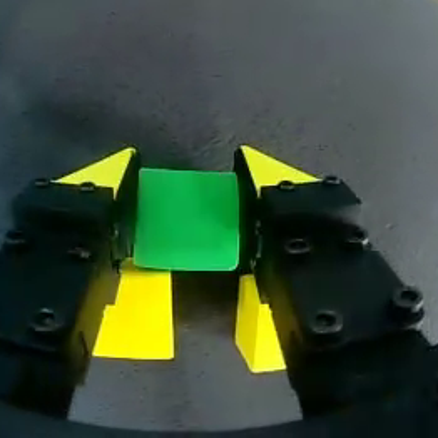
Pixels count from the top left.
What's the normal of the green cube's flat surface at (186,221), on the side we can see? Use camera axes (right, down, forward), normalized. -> [0.08, -0.16, -0.98]
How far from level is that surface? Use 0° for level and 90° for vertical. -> 12°
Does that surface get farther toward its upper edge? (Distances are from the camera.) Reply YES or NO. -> YES
